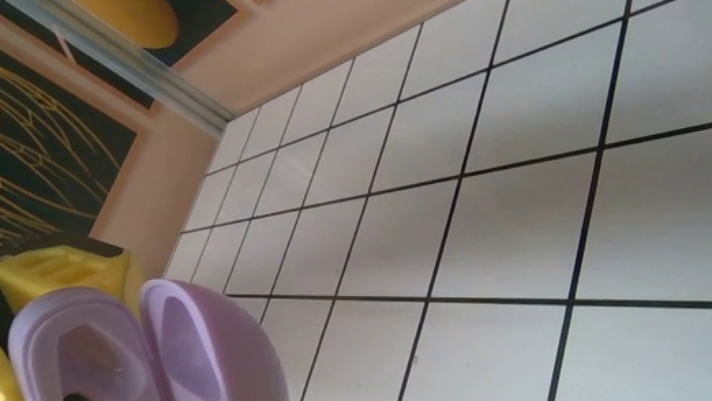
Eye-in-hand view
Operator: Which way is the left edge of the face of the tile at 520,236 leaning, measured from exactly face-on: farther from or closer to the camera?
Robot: Farther from the camera
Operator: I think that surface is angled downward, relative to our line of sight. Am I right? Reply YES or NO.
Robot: NO
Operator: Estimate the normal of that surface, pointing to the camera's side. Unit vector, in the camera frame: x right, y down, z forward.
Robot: [-0.68, -0.48, -0.55]
